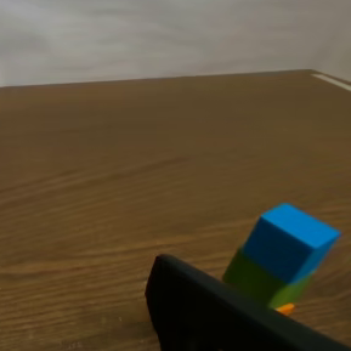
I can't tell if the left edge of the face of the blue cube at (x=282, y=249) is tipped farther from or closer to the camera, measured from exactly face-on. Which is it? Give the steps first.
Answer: Normal (right, down, forward): x=-0.52, y=0.32, z=-0.79
Result: farther
